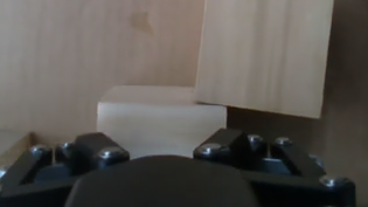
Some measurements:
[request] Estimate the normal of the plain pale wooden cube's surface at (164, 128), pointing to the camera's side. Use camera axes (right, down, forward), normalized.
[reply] (-0.01, 0.02, -1.00)
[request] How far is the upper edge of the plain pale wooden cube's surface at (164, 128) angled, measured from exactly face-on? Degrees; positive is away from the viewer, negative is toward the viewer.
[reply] -4
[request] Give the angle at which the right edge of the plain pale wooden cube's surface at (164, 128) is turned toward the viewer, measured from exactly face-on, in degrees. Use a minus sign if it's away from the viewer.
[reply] 2
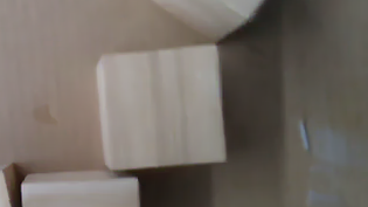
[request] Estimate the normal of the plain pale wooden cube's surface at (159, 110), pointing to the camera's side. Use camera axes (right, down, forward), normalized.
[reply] (0.20, -0.04, -0.98)
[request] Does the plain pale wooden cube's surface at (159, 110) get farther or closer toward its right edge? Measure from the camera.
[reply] farther
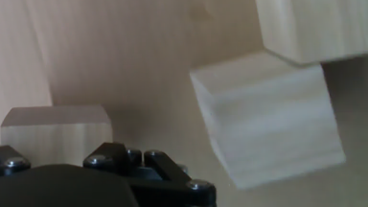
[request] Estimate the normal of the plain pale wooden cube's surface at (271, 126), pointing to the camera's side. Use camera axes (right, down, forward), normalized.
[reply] (0.15, 0.27, -0.95)
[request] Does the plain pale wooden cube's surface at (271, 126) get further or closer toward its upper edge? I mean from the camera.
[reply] closer
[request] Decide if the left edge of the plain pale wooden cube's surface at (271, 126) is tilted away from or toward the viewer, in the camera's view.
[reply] toward
